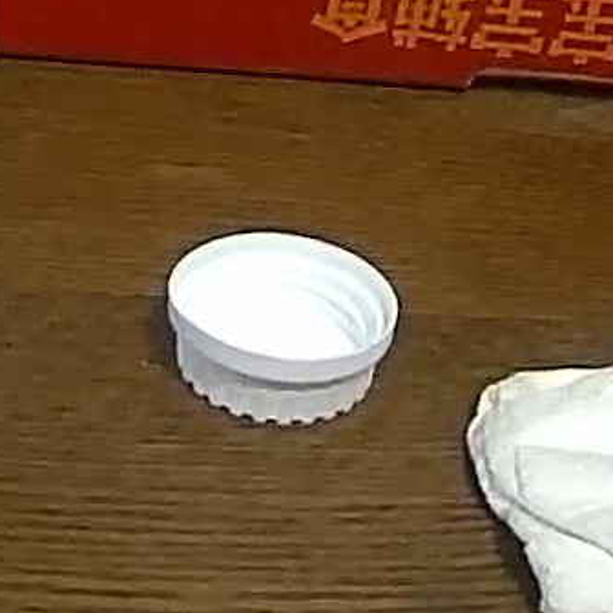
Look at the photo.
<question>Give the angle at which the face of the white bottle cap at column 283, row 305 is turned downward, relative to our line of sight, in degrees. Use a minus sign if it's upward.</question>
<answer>-52</answer>
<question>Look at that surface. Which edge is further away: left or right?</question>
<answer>Right</answer>
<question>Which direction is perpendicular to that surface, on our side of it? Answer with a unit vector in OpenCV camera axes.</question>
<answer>x=0.16, y=-0.78, z=-0.60</answer>
